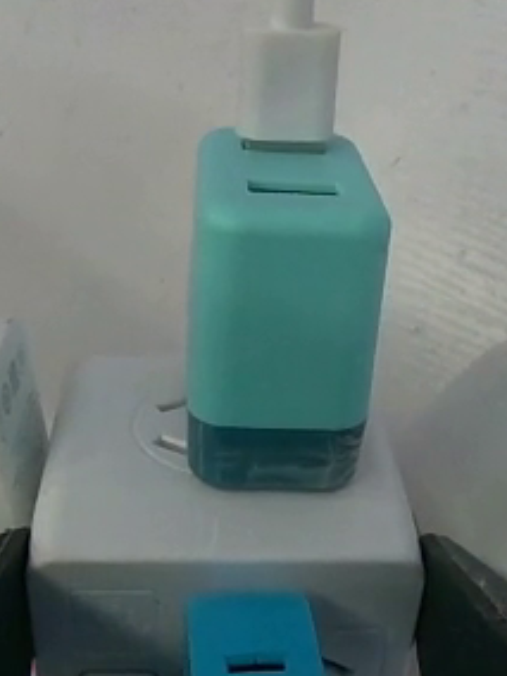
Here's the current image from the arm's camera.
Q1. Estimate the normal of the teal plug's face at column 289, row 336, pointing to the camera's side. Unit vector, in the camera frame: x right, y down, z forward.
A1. x=-0.04, y=0.42, z=-0.91

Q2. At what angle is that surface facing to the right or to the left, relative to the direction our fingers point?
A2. To the left by 3 degrees

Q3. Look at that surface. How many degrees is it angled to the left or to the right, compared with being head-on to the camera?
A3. To the left by 1 degree

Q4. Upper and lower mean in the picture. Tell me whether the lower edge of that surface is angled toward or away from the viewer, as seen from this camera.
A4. Away from the viewer

